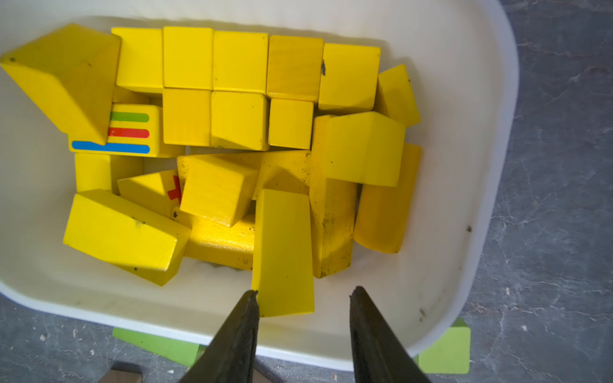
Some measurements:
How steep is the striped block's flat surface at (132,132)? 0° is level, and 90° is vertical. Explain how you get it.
Normal (right, down, forward): x=-0.02, y=0.13, z=-0.99
Up: x=-0.04, y=0.14, z=-0.99
Result: 1°
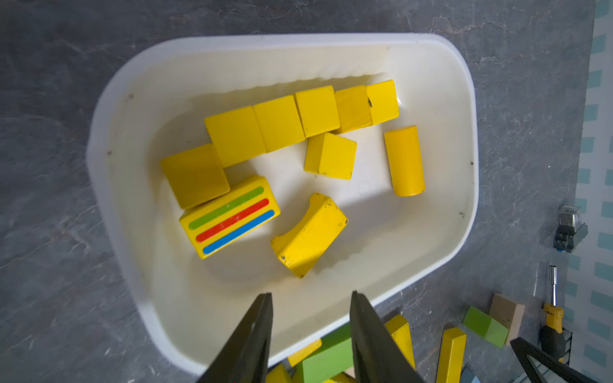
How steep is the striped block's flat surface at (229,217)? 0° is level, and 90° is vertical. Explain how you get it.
Normal (right, down, forward): x=0.39, y=0.12, z=-0.92
Up: x=0.39, y=0.12, z=-0.91
Result: 0°
